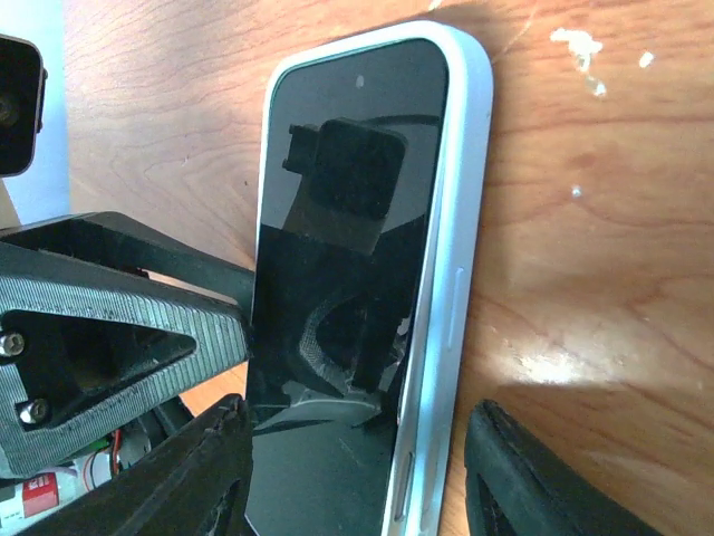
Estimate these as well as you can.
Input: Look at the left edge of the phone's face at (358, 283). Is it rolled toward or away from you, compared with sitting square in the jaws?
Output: Away
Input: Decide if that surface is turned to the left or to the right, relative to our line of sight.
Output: Left
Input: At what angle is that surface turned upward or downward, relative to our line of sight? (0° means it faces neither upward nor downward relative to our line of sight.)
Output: 5° down
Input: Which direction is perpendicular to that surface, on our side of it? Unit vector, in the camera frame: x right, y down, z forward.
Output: (-0.75, 0.04, -0.66)
